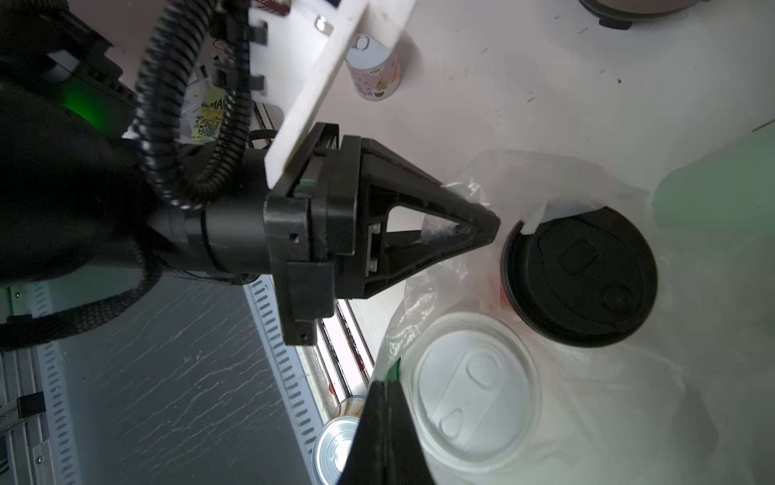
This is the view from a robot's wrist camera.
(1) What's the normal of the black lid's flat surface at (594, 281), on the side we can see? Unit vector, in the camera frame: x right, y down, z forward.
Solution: x=-0.16, y=-0.17, z=-0.97
